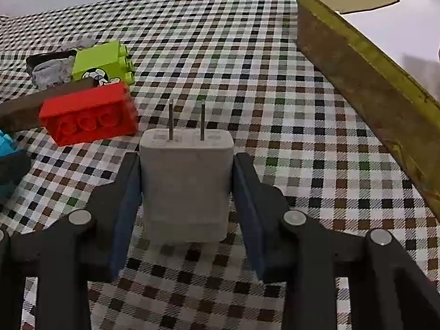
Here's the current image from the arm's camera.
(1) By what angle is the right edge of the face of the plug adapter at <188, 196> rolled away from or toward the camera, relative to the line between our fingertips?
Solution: toward the camera by 3 degrees
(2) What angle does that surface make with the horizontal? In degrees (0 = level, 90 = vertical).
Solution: 57 degrees
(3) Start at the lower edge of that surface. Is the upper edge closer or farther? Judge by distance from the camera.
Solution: closer
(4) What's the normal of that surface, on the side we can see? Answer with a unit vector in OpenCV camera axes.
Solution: [0.07, 0.40, -0.92]
